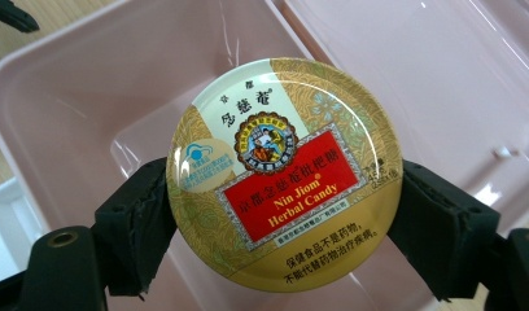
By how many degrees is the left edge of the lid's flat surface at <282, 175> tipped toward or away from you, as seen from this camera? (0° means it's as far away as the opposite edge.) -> toward me by 6°
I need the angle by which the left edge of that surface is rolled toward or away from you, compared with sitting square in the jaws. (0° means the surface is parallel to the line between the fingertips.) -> 0°
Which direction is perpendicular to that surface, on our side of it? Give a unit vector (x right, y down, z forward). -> [0.05, 0.00, -1.00]
